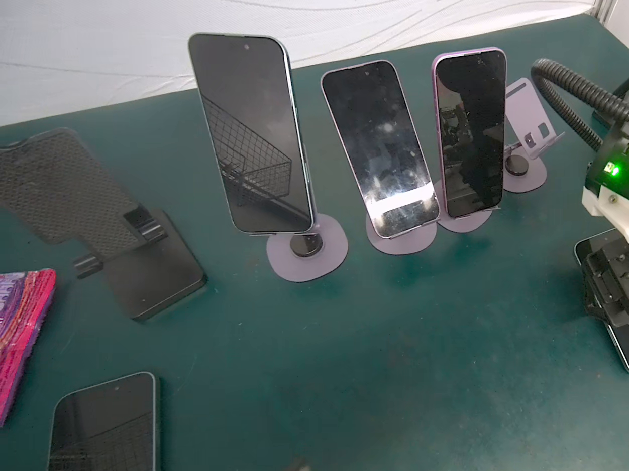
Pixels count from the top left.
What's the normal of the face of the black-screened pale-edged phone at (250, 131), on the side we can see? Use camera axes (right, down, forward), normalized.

x=-0.27, y=0.28, z=-0.92

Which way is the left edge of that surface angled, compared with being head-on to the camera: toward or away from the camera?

Away from the camera.

